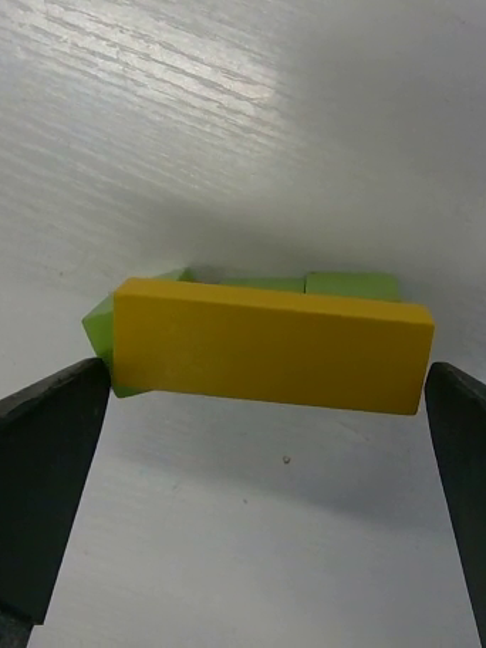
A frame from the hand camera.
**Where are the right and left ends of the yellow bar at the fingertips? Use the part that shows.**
[429, 369] and [110, 325]

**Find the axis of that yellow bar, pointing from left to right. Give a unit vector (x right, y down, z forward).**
(0.99, 0.14, -0.11)

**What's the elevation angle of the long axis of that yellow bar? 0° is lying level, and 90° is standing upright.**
1 degree.

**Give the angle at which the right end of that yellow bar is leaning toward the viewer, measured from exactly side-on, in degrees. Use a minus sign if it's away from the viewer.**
3

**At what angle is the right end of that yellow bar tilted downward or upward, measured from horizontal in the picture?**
Down by 8 degrees.

